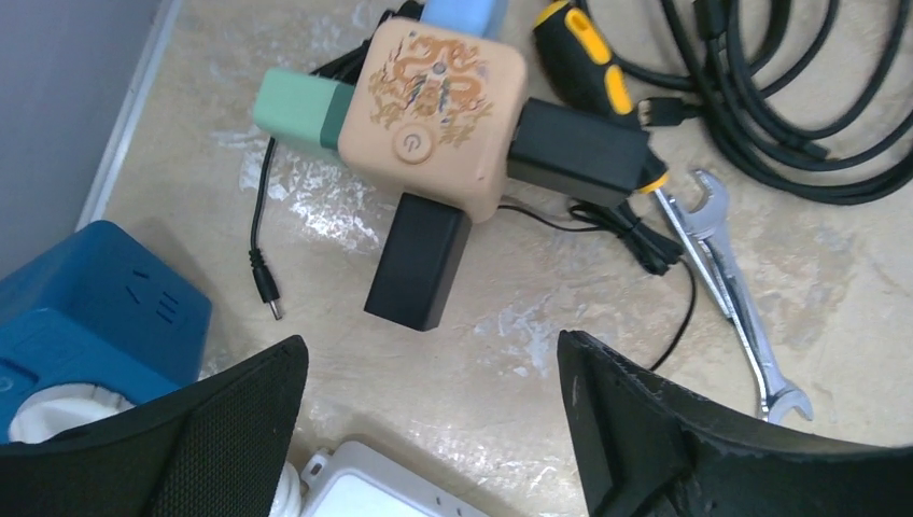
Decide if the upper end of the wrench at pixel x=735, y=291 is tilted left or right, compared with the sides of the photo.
Left

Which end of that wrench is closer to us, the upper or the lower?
The upper end

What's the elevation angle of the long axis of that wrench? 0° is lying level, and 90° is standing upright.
0 degrees

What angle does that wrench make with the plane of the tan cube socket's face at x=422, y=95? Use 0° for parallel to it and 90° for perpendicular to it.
13 degrees

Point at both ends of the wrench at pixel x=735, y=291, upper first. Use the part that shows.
x=689, y=174 and x=786, y=423

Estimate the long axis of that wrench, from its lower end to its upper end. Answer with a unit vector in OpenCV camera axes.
[-0.44, -0.89, -0.14]

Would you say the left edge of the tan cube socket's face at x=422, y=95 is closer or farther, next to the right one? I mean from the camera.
Farther

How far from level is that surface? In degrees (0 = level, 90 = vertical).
17 degrees

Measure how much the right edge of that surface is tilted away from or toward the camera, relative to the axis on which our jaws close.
Toward the camera by 7 degrees

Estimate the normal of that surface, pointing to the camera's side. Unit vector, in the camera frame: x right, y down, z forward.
[-0.13, -0.03, -0.99]

